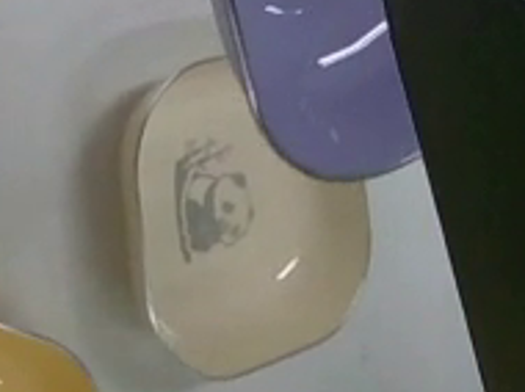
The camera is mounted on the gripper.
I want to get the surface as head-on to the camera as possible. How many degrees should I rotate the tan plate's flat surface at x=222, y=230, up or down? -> turn it 8° up
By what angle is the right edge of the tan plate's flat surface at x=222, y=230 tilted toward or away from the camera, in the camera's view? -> 41° away
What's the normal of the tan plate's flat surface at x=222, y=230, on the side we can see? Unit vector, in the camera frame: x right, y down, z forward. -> x=0.68, y=0.08, z=-0.73
